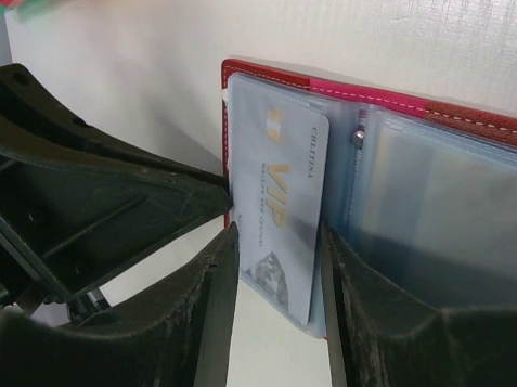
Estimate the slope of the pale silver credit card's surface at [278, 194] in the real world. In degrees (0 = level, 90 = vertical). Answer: 4°
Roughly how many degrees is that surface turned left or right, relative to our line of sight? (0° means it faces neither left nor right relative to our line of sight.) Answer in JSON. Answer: {"direction": "left", "degrees": 53}
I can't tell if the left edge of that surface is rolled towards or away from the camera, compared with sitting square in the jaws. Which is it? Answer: Away
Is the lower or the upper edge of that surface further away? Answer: The lower edge
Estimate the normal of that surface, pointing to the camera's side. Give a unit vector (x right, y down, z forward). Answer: (-0.80, 0.24, -0.55)
